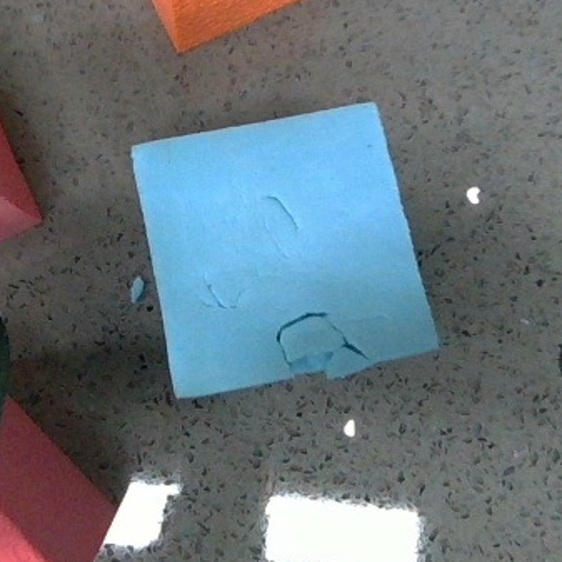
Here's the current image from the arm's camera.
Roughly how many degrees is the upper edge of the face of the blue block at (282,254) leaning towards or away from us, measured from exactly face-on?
7 deg away
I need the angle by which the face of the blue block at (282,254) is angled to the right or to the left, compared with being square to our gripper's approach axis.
2 deg right
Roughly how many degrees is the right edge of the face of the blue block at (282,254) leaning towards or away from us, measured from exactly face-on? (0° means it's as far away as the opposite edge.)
8 deg away
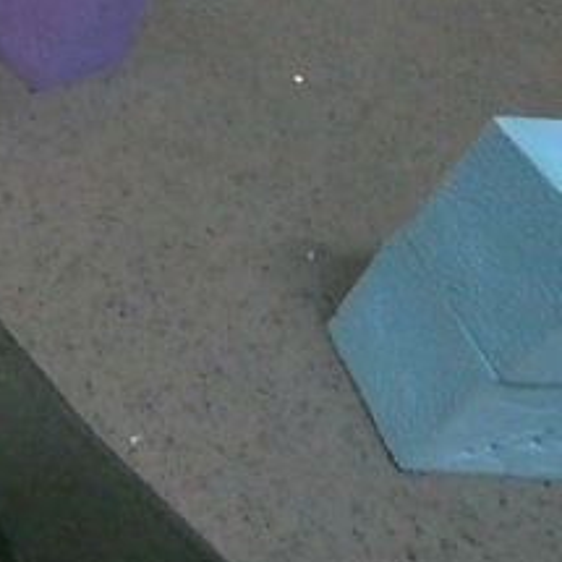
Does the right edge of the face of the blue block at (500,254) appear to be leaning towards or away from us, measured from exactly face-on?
Towards
